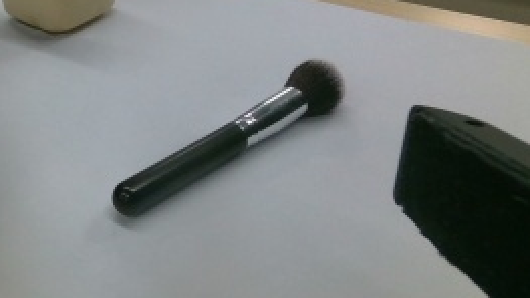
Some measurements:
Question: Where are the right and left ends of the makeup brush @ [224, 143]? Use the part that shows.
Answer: [339, 75] and [115, 207]

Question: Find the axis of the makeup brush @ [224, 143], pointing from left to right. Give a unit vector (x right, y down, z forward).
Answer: x=0.66, y=-0.44, z=0.61

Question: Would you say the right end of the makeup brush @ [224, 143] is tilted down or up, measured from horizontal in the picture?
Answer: Up.

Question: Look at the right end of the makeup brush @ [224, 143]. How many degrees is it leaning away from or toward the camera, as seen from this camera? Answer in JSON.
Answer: {"direction": "away", "degrees": 37}

